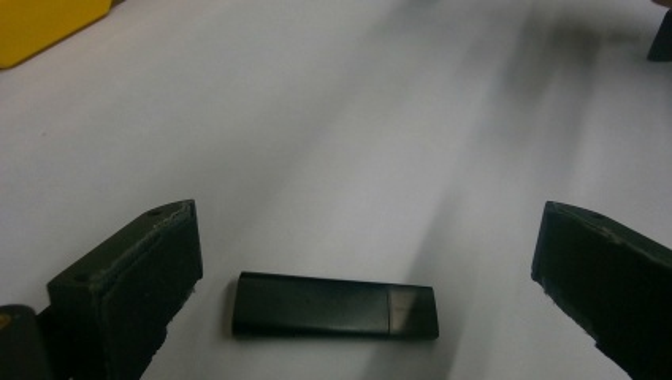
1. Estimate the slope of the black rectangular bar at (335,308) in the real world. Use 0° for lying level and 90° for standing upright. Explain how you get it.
Ends: right (437,313); left (234,303)
Axis, left to right (right, down, forward): (0.98, 0.10, 0.15)
Up: (0.15, -0.52, -0.84)
Result: 2°
